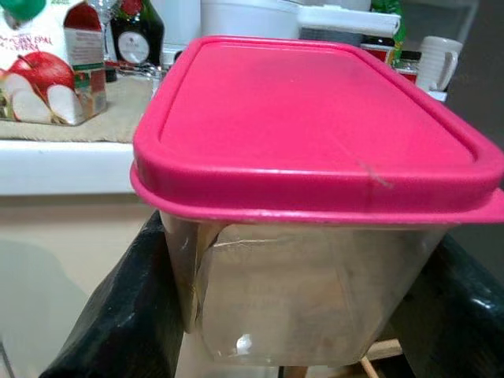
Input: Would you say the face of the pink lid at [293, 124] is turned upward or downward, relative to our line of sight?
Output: up
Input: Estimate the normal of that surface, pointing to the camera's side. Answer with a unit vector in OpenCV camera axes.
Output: x=0.05, y=-0.78, z=-0.62
